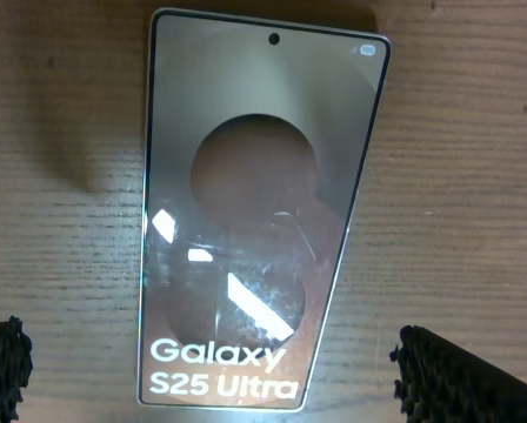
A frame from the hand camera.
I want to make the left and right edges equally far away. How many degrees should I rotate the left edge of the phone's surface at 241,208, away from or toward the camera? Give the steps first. Normal (right, down, forward): [0.16, 0.36, -0.92]
Result: Turn it away from the camera by 6 degrees
